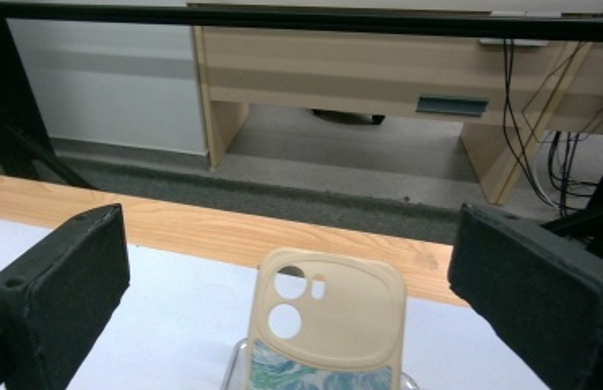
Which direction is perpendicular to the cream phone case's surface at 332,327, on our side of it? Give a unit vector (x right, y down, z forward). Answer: [-0.06, -0.25, -0.97]
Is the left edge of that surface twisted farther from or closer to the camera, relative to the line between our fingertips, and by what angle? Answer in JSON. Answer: {"direction": "farther", "degrees": 11}
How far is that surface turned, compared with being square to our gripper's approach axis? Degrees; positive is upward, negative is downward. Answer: 33
